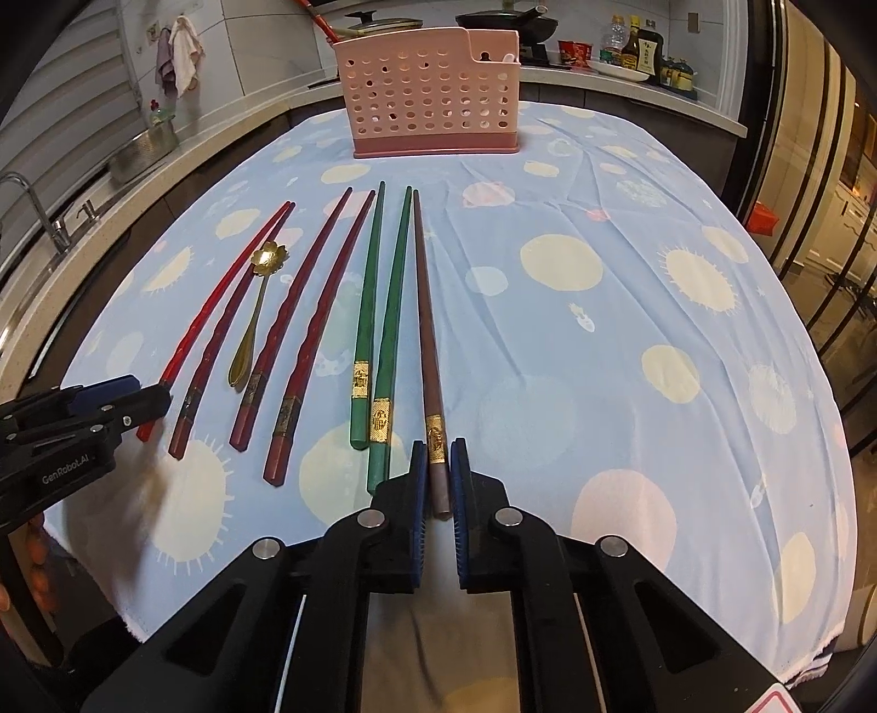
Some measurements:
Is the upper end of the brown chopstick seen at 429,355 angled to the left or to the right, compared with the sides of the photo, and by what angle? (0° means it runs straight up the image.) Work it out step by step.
Ends: upper 416,190; lower 443,520
Result: 5° left
